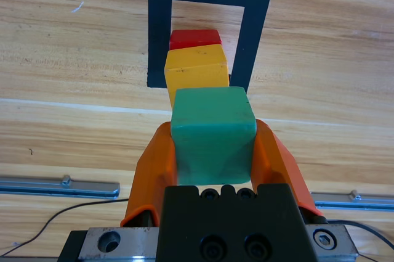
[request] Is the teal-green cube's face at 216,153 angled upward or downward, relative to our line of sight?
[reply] Downward.
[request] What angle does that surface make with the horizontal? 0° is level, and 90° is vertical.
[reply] 2°.
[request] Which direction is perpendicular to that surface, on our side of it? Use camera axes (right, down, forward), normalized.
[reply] x=0.00, y=0.57, z=-0.82
